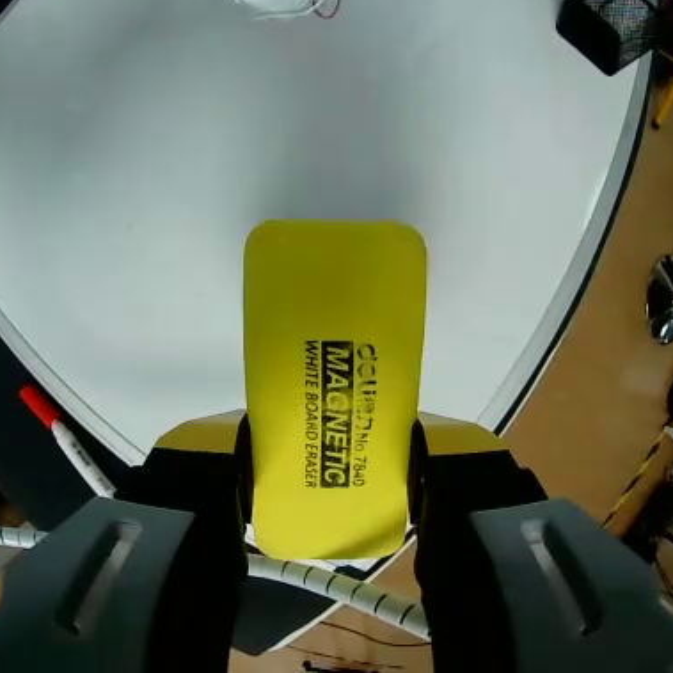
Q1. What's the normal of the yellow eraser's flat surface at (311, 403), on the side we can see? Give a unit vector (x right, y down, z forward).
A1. (0.06, 0.15, -0.99)

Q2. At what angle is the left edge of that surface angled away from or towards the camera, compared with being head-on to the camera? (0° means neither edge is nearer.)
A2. 0 degrees.

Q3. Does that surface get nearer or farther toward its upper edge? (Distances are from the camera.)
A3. Nearer.

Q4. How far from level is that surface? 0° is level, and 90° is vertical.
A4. 1 degree.

